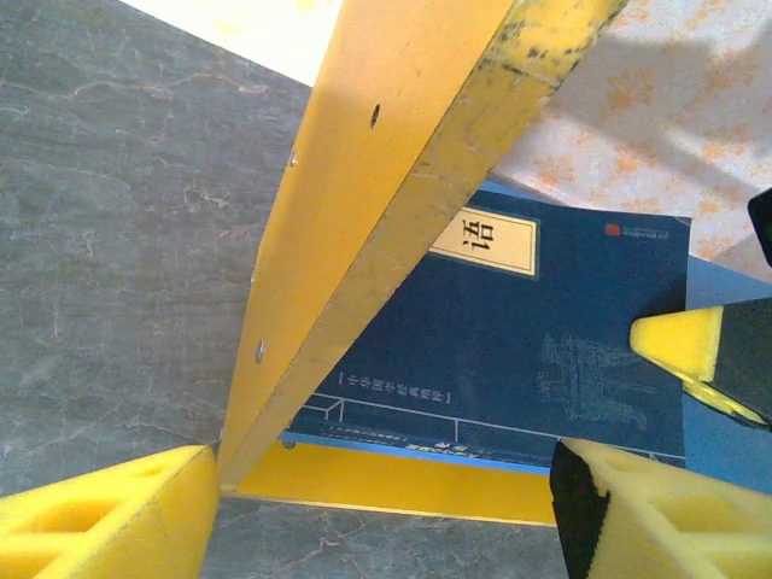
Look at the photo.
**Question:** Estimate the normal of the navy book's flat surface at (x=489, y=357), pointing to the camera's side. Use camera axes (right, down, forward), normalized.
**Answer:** (0.27, -0.38, -0.89)

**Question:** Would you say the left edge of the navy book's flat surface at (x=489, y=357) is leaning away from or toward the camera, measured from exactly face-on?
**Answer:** Toward the camera.

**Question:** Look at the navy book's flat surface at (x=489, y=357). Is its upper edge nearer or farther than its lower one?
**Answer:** Farther.

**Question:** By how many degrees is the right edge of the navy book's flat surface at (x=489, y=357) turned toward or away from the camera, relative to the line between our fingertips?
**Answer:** 17° away from the camera.

